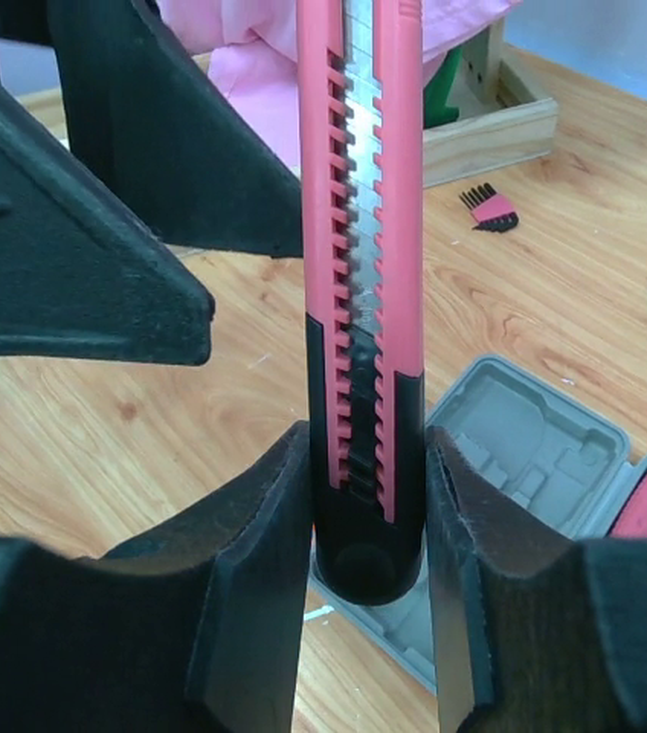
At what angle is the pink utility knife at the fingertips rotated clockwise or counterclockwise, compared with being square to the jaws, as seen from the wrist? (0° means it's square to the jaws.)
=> 1 degree counterclockwise
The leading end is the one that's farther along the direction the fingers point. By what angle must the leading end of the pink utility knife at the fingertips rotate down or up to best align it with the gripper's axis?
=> Turn it 55 degrees down
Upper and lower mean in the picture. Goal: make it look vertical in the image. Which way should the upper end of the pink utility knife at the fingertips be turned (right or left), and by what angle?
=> Turn it 1 degree right
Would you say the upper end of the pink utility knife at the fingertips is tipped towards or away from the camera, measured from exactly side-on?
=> Towards the camera
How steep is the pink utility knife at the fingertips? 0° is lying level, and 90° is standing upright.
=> 48 degrees
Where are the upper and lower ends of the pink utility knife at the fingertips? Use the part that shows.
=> x=357, y=0 and x=368, y=604
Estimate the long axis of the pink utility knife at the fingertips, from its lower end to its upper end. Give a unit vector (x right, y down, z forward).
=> x=-0.04, y=-0.97, z=-0.25
